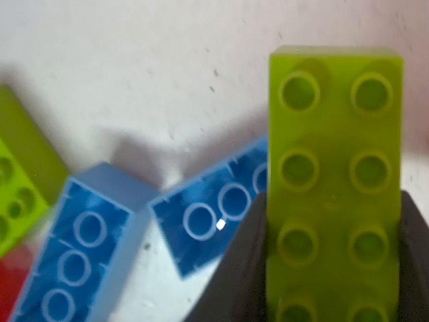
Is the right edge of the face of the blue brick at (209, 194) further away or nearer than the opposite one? nearer
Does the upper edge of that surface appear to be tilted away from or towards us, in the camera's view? towards
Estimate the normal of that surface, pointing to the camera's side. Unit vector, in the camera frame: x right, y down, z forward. x=-0.37, y=0.26, z=-0.89
